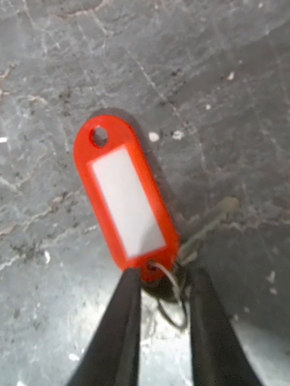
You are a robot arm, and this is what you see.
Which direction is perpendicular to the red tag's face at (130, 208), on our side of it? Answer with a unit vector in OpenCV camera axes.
(-0.26, 0.32, -0.91)
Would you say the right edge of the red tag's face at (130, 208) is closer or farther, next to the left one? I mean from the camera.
Closer
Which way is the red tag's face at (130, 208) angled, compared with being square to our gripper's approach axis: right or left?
Left
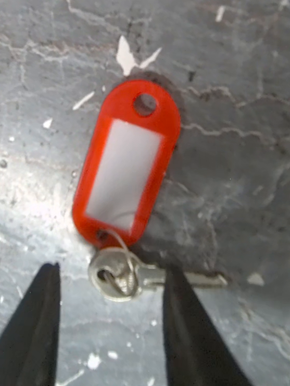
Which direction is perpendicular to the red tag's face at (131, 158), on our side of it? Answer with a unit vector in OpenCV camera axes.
(-0.08, 0.47, -0.88)
